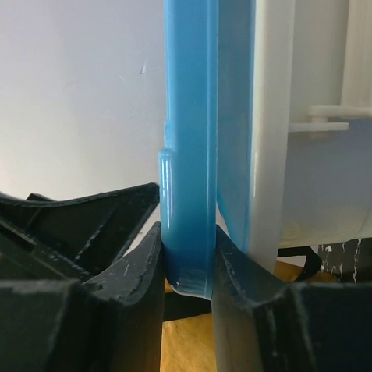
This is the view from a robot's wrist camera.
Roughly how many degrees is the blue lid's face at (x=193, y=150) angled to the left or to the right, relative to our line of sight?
To the left by 5°.

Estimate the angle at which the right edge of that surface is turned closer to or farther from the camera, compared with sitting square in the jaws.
Closer to the camera by 4°.

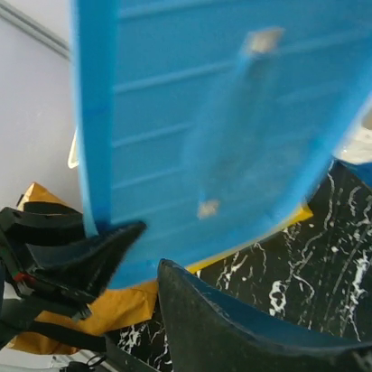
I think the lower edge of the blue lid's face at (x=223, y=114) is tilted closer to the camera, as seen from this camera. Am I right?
Nope.

